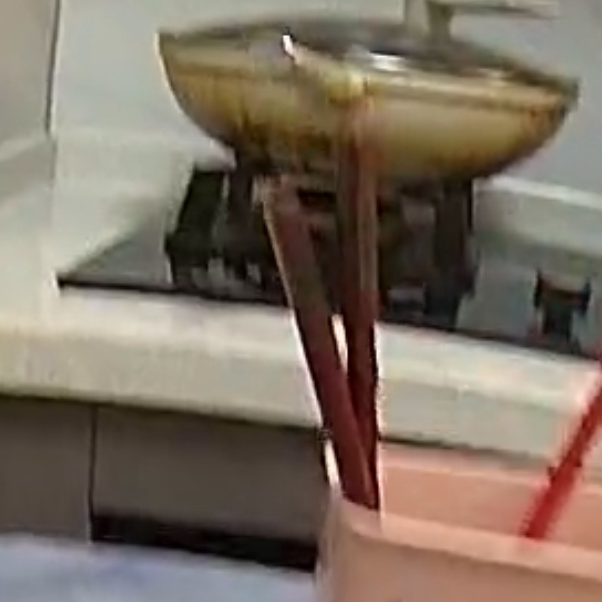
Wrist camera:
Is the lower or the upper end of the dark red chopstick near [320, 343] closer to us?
upper
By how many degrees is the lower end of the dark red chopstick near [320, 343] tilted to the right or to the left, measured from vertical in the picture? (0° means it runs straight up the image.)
15 degrees right
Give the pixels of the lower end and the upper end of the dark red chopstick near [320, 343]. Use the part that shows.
[365, 510] and [273, 178]
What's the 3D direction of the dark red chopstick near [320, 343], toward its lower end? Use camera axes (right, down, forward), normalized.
x=0.25, y=0.93, z=0.26
